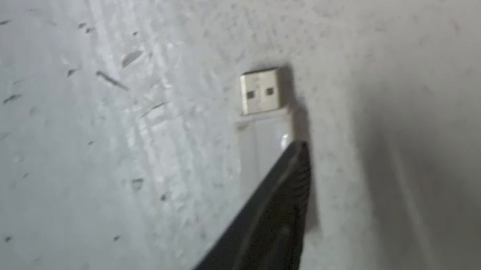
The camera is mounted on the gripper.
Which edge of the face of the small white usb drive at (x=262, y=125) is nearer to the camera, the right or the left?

the right edge

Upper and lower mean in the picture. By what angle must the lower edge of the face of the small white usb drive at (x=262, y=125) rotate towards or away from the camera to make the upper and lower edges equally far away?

turn it towards the camera by 18 degrees

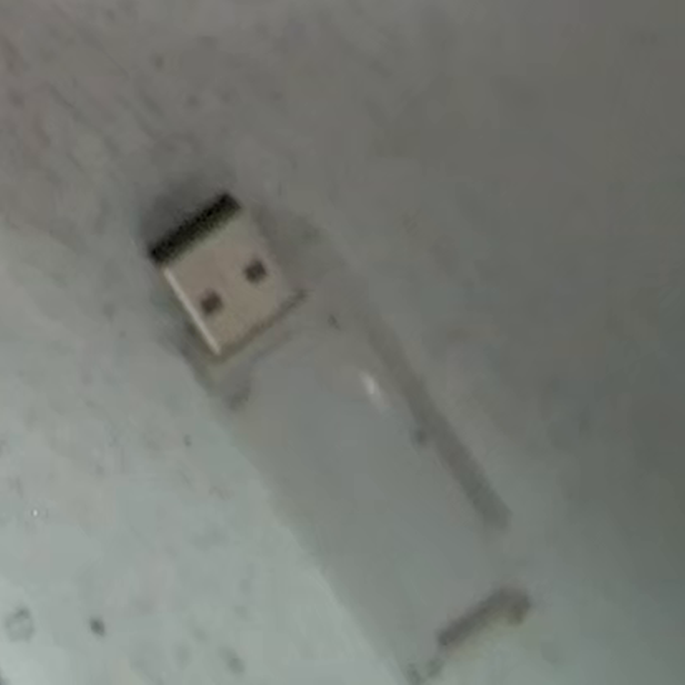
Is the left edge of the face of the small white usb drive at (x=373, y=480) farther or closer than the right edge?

closer

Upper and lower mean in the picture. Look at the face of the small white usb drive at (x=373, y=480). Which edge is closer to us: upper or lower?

the upper edge

